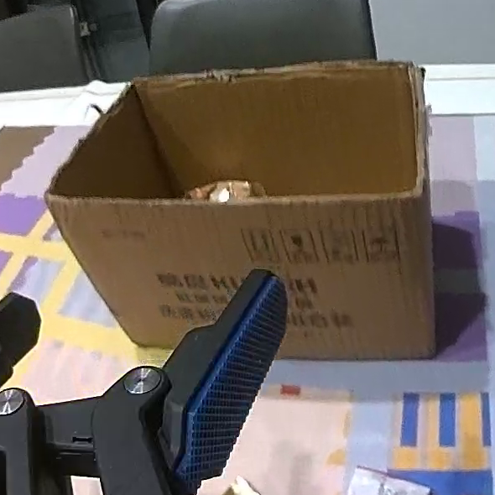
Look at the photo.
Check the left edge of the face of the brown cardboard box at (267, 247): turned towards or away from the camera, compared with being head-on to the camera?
Away
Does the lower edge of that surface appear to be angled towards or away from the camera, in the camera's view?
Away
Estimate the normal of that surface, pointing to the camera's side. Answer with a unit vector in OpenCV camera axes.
[-0.24, 0.73, -0.64]
